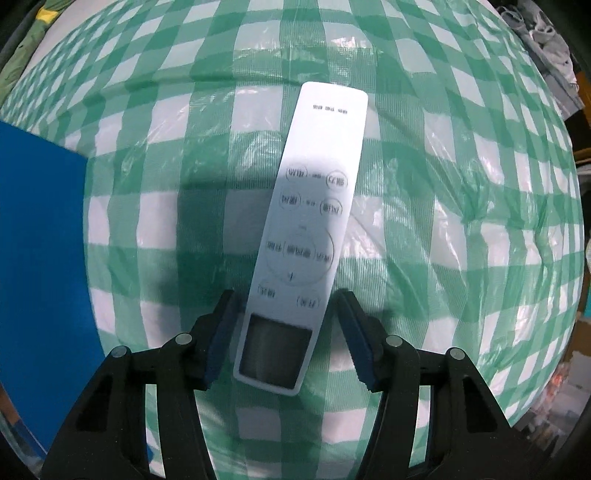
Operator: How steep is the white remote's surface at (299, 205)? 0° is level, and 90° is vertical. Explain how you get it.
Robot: Normal (right, down, forward): (-0.17, -0.01, -0.99)
Up: (-0.07, 0.01, -1.00)
Result: 6°
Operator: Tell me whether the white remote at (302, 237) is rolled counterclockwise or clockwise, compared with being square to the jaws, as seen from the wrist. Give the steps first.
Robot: Ends: upper (336, 84); lower (263, 390)
Axis, lower to upper (right, down, forward): (0.23, -0.97, -0.03)
Fingers: (-0.04, -0.26, 0.96)
Result: clockwise
